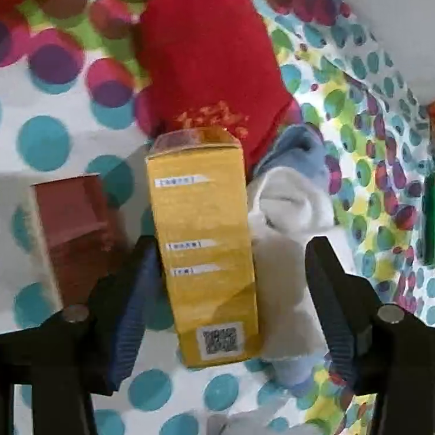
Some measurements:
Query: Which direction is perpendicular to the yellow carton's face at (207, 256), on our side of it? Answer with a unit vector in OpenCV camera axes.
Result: [0.18, 0.27, -0.95]
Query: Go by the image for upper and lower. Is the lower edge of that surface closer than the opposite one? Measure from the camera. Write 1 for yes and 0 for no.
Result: 0
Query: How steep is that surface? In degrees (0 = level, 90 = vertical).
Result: 31°
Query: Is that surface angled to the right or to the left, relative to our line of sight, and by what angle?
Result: 9° right
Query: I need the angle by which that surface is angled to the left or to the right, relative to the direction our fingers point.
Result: 12° right
